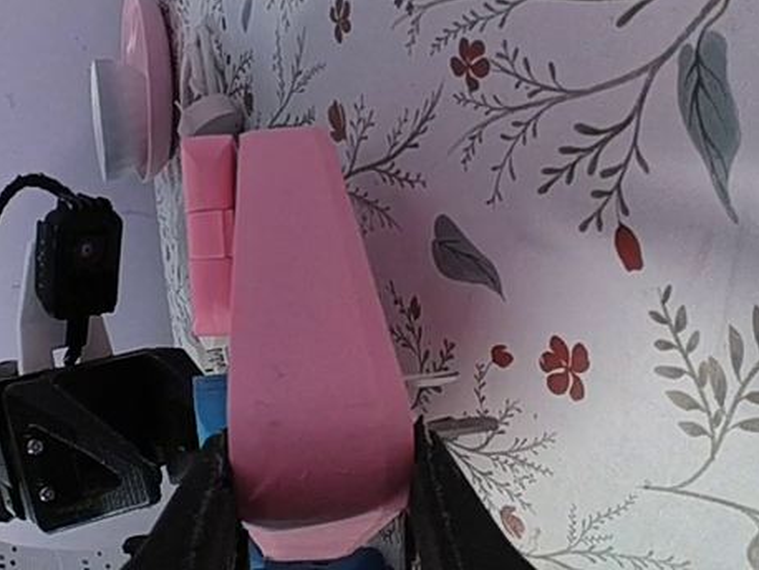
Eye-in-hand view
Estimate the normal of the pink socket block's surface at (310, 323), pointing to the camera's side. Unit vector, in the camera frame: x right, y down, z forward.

[0.06, -0.75, -0.66]

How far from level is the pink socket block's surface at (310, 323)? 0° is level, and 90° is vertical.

84 degrees

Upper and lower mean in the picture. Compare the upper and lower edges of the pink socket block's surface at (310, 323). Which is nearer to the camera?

lower

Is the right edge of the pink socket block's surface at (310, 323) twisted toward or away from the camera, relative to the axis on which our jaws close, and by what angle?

away by 1 degree

